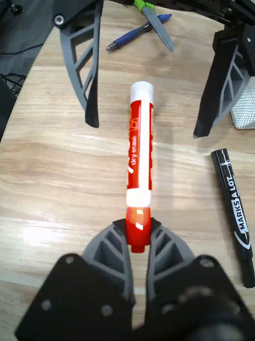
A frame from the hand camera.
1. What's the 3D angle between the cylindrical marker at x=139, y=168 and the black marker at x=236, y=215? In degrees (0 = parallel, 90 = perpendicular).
15 degrees.
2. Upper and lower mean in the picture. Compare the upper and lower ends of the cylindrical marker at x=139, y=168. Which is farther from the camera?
The upper end.
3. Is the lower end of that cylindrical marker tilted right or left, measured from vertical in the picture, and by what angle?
Left by 2 degrees.
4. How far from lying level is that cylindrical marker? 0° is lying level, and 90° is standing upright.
0 degrees.
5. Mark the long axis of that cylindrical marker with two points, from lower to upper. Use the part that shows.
x=136, y=252 and x=142, y=81
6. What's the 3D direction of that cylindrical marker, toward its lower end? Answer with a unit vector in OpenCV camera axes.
x=-0.05, y=0.97, z=-0.23
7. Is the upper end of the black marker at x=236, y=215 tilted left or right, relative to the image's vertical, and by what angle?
Left by 13 degrees.
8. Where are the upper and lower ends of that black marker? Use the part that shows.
x=218, y=149 and x=250, y=287
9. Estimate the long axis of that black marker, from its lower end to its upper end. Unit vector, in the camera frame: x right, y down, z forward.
x=-0.20, y=-0.96, z=0.19
